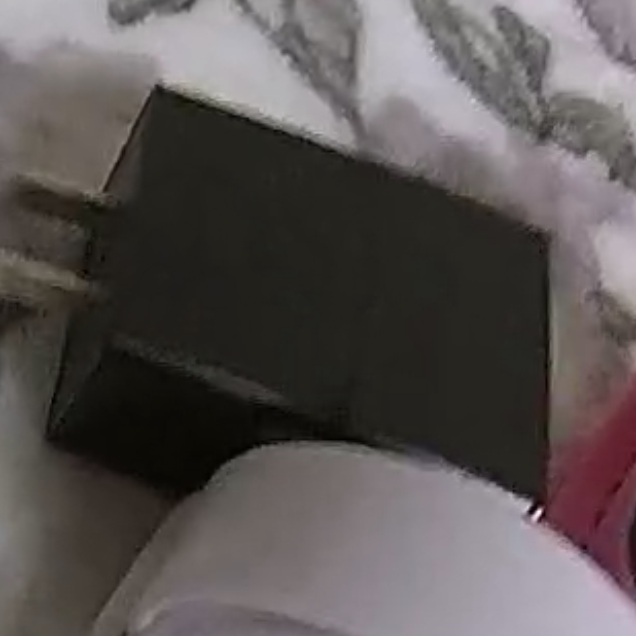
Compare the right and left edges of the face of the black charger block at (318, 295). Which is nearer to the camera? The left edge.
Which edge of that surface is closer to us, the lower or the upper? The lower edge.
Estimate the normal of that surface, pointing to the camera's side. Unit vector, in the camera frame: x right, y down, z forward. x=0.36, y=-0.52, z=-0.78
